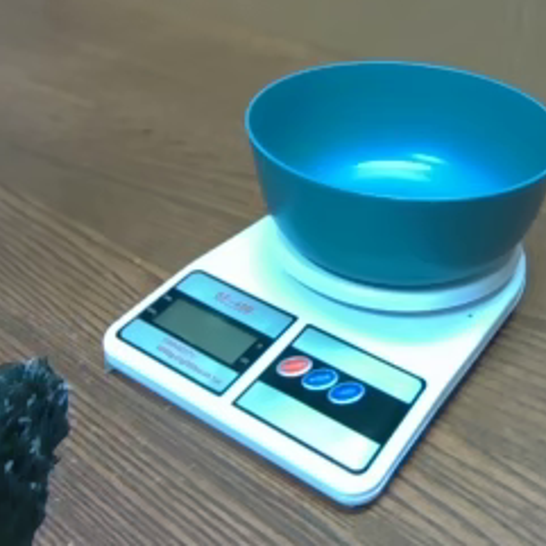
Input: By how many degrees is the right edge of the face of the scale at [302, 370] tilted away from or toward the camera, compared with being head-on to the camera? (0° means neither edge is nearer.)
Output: Toward by 4°
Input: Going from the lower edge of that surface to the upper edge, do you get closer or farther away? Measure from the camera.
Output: Farther away
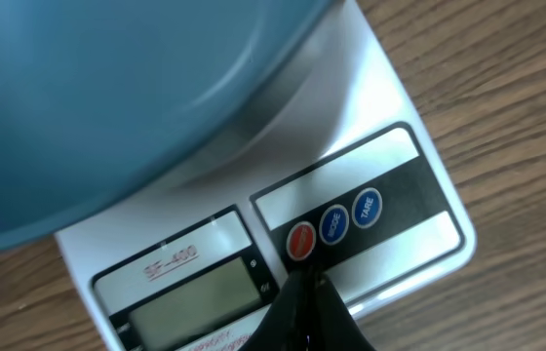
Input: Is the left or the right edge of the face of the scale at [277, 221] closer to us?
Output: Right
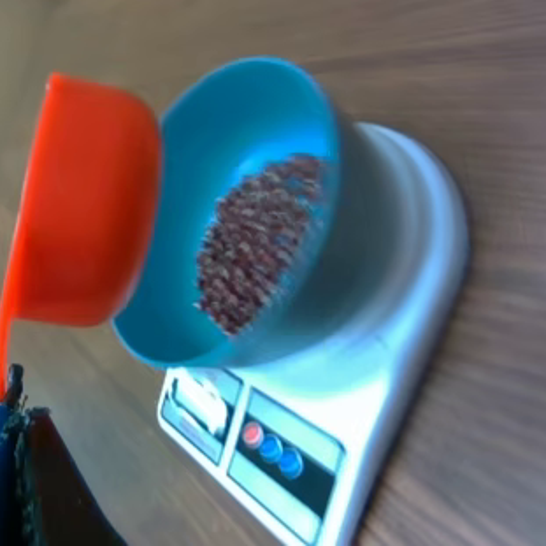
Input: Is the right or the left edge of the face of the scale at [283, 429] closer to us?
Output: Right
